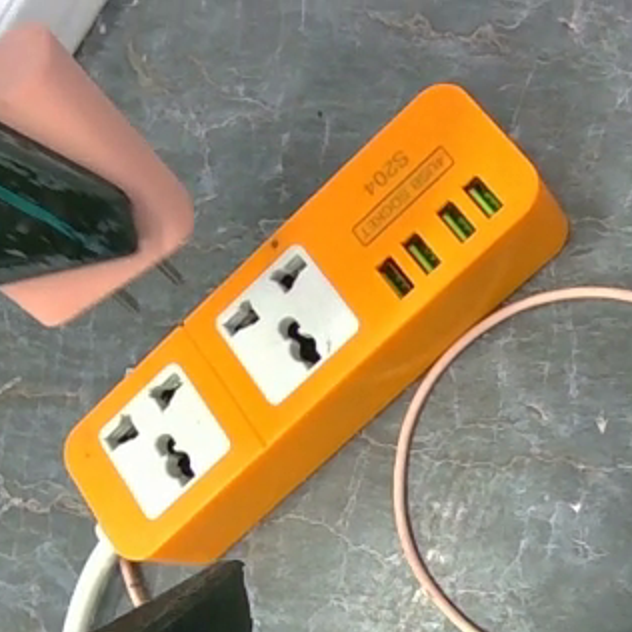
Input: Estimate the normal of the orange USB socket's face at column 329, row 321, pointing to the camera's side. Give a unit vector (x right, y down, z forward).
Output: (-0.47, -0.27, -0.84)
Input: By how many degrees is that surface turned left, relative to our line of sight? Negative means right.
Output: 29
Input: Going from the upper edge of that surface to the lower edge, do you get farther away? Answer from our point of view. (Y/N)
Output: N
